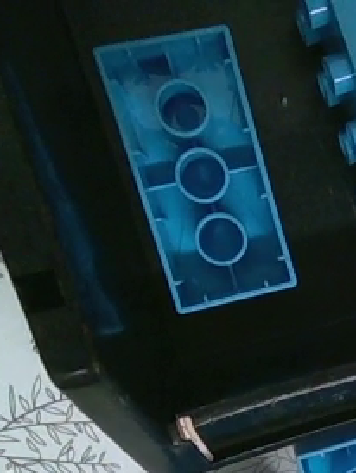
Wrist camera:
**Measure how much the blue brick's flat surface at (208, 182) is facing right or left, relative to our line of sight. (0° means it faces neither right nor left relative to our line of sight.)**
2 degrees left.

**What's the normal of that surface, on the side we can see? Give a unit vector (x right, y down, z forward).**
[-0.08, -0.04, -1.00]

